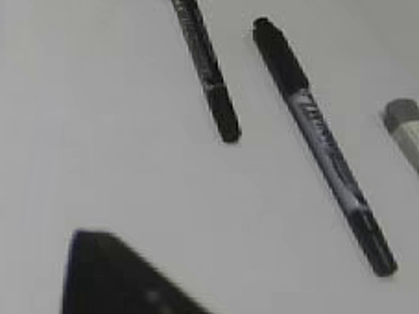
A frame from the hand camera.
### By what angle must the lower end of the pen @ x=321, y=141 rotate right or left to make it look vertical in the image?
turn it left by 27°

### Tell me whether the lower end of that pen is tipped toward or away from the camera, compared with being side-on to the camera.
toward

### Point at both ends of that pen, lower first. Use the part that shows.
x=388, y=274 and x=258, y=19

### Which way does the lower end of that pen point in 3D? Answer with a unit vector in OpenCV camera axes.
(0.29, 0.82, -0.48)

